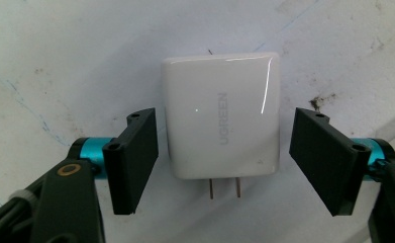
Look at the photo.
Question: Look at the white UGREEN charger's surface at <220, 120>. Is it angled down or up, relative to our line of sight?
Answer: Down.

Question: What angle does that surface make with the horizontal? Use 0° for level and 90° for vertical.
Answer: 0 deg.

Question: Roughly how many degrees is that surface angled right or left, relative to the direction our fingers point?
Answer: 0 deg.

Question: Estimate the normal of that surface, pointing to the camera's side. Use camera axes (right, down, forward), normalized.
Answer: [-0.04, 0.18, -0.98]

